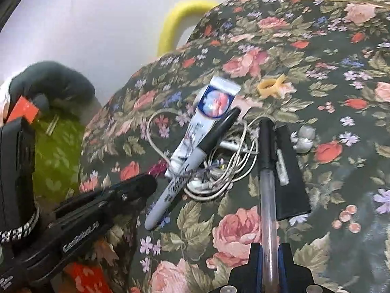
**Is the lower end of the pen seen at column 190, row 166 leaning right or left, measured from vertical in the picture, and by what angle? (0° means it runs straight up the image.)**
left by 37 degrees

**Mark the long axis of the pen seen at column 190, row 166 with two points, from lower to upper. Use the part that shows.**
column 146, row 229 and column 238, row 108

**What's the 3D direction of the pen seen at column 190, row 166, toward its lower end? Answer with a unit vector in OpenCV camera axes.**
[-0.63, 0.78, -0.04]

